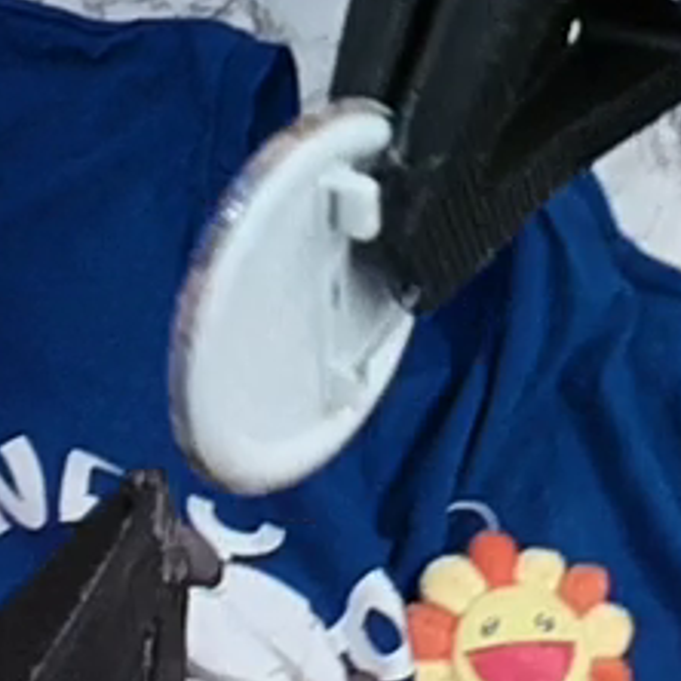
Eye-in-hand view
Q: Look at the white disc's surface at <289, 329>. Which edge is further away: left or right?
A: Right
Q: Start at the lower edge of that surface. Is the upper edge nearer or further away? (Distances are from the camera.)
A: Nearer
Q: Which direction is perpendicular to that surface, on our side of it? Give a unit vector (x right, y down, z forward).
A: x=0.77, y=0.35, z=-0.54
